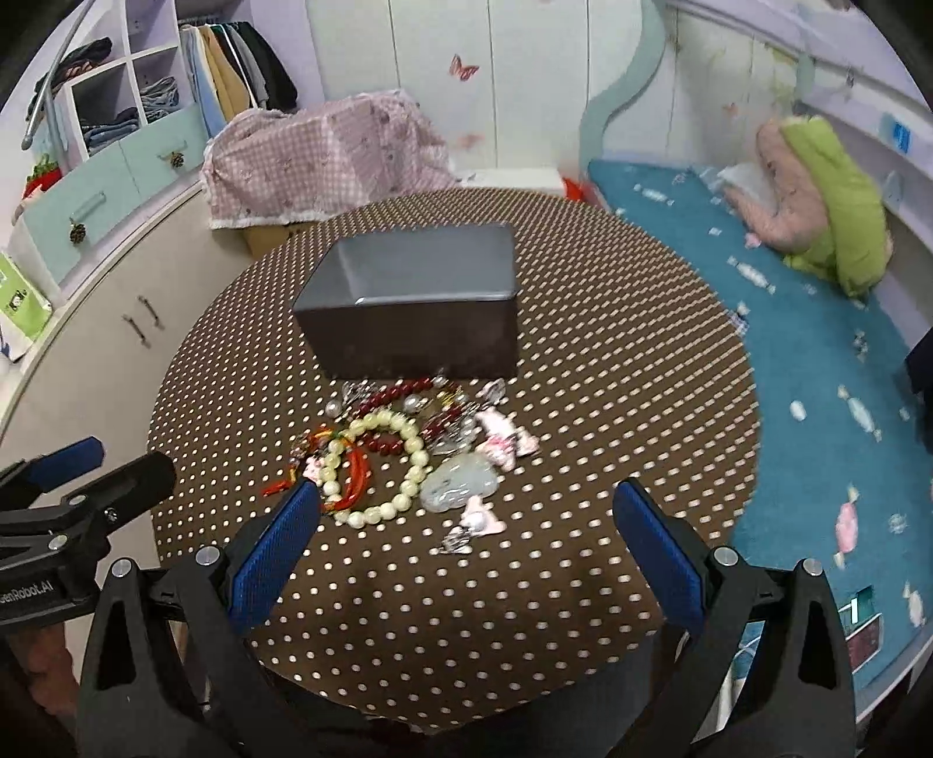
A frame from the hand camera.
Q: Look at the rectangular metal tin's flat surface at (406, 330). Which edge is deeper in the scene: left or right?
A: left
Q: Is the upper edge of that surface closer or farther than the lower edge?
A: closer
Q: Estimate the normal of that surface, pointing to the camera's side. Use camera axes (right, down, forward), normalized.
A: [-0.07, 0.76, -0.64]
